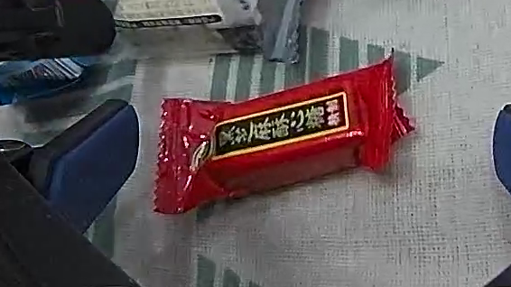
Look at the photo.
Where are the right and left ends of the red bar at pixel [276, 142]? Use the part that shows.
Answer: [406, 108] and [144, 171]
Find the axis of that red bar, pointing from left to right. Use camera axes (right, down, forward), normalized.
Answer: [0.91, -0.22, -0.35]
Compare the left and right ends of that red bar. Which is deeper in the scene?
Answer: left
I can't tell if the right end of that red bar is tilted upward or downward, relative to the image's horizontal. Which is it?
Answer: up
